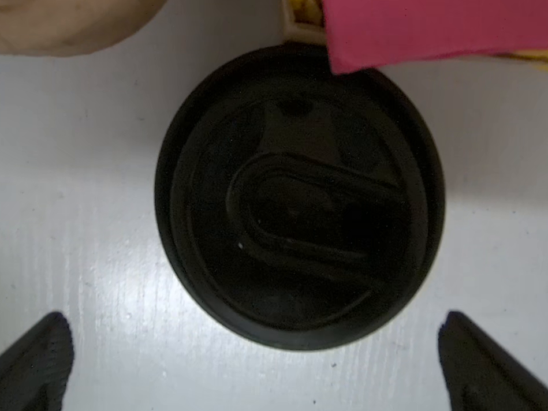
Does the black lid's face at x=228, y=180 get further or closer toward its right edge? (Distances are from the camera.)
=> Closer.
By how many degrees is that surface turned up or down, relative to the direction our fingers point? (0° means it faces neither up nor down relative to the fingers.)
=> 23° up.
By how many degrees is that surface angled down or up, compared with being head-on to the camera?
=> 13° down.
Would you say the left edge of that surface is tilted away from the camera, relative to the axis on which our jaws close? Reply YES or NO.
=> YES
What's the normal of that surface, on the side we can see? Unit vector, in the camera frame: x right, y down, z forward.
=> (-0.08, 0.27, -0.96)
